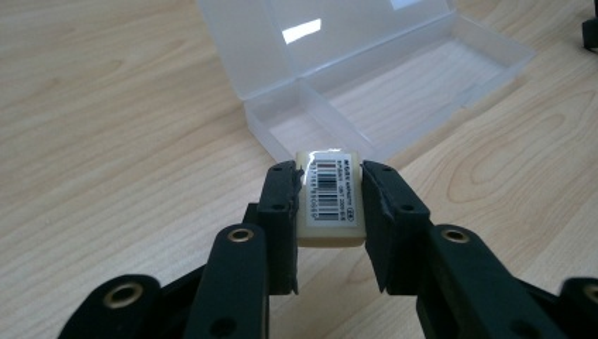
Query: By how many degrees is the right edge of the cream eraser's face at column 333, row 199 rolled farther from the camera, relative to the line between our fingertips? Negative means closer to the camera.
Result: 2
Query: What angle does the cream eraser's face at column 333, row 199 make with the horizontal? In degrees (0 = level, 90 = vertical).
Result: 4°
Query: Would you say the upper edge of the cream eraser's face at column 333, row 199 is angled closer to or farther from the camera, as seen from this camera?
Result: Farther
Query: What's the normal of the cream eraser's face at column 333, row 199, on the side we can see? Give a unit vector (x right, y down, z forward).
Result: x=0.03, y=-0.53, z=-0.84
